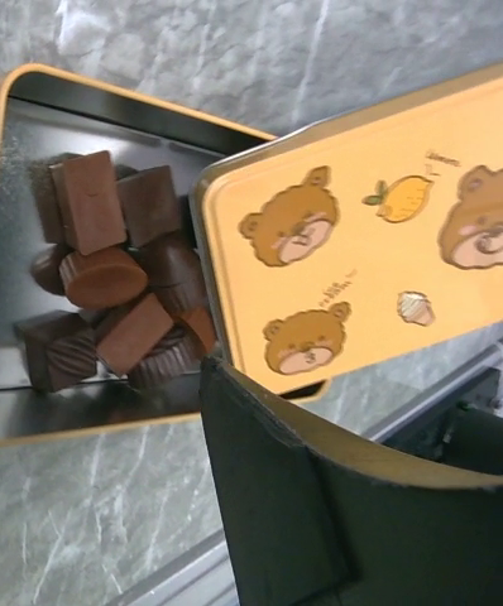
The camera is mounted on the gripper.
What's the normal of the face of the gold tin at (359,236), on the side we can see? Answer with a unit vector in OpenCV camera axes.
[0.39, 0.46, -0.80]

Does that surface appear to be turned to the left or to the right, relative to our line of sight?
To the right.

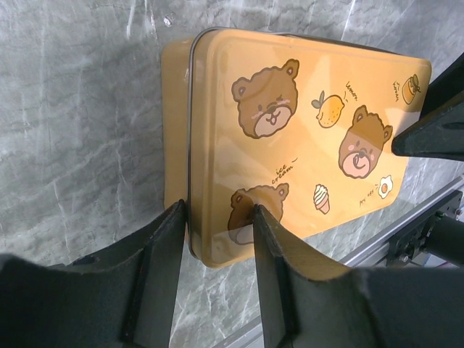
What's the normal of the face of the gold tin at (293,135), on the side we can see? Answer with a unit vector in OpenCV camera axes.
[0.55, 0.30, -0.78]

